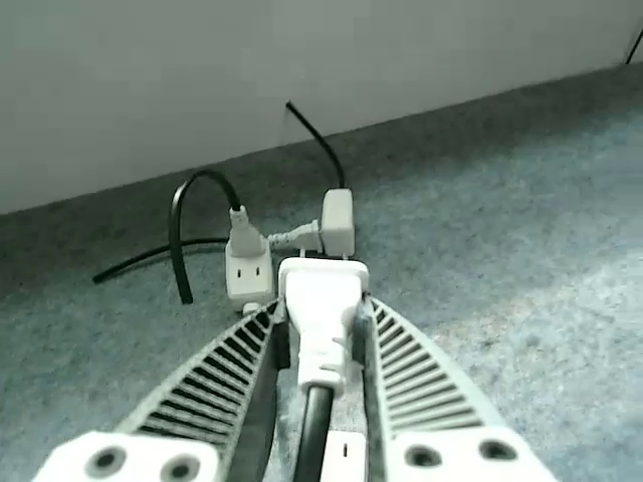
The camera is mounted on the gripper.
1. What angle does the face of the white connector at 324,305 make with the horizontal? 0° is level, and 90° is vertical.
4°
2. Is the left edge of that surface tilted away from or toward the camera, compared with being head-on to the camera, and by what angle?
away by 2°
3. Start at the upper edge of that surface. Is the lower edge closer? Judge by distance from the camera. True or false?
true
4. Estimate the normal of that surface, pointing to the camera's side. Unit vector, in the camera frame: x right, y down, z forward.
[-0.03, -0.70, -0.72]
